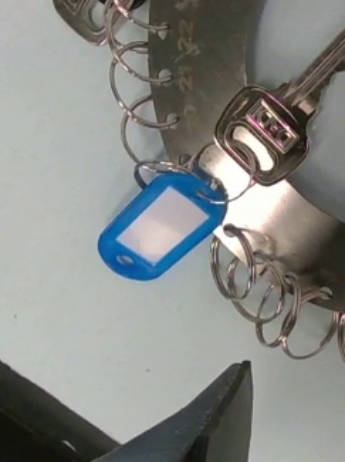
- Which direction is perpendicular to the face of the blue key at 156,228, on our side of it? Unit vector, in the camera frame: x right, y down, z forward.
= x=-0.31, y=0.34, z=-0.89
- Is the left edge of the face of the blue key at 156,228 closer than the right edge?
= No
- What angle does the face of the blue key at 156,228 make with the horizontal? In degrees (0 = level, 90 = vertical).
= 7°
